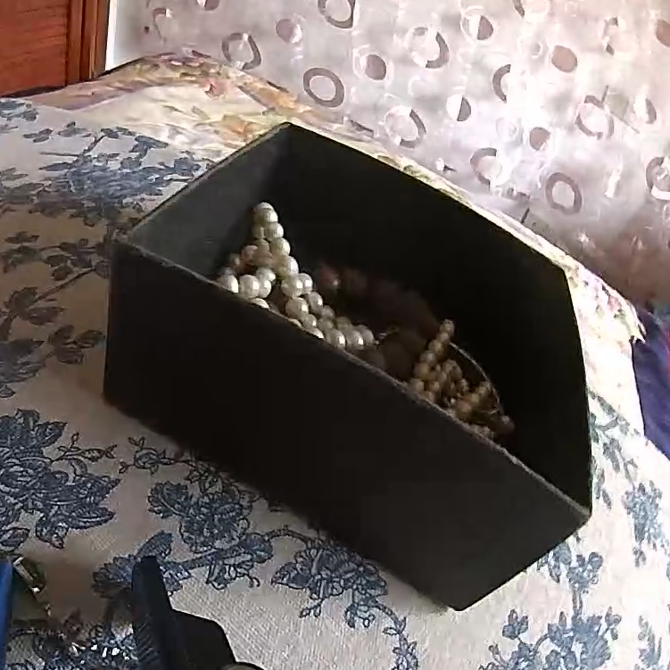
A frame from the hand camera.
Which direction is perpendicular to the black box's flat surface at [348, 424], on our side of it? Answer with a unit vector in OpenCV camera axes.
(-0.28, 0.52, -0.81)
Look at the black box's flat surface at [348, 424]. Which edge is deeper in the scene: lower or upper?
Lower
